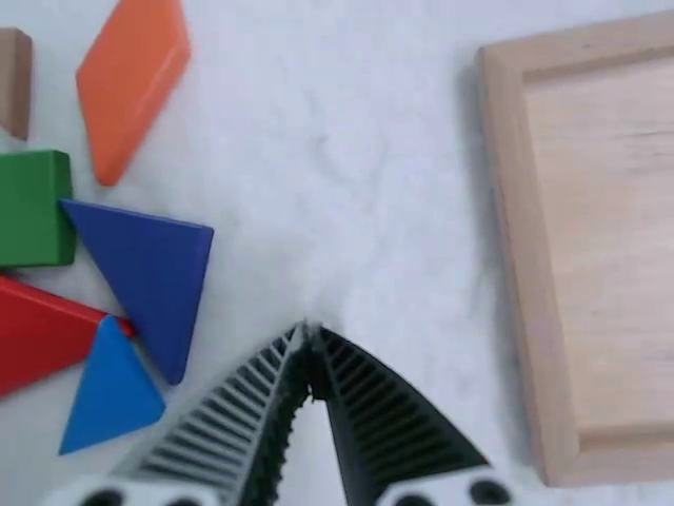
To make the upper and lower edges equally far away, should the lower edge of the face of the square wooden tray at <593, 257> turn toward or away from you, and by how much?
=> Turn it 2 deg away from me.
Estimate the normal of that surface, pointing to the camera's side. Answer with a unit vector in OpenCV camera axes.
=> x=-0.10, y=-0.05, z=-0.99
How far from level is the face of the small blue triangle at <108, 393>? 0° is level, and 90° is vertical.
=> 7 deg.
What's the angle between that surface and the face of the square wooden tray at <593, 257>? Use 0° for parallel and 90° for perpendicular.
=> 7 deg.
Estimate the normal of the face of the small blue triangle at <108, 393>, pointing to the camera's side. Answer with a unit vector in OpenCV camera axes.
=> x=-0.07, y=0.07, z=-1.00
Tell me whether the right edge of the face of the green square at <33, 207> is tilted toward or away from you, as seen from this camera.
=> Toward.
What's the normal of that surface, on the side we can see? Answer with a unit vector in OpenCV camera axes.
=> x=-0.13, y=-0.04, z=-0.99
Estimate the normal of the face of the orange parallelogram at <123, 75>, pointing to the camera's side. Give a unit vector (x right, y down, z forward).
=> x=-0.14, y=-0.05, z=-0.99
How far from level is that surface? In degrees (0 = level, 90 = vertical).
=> 1 deg.
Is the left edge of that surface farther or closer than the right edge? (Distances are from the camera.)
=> Farther.
